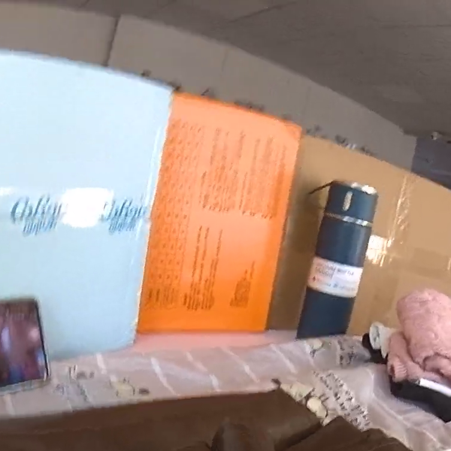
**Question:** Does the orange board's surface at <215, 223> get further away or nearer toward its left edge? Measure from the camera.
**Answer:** Nearer

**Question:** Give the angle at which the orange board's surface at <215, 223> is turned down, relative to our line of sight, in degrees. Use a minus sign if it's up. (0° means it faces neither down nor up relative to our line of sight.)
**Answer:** 5

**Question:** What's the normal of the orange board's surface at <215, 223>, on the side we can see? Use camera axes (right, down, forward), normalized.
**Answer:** (0.43, 0.09, -0.90)

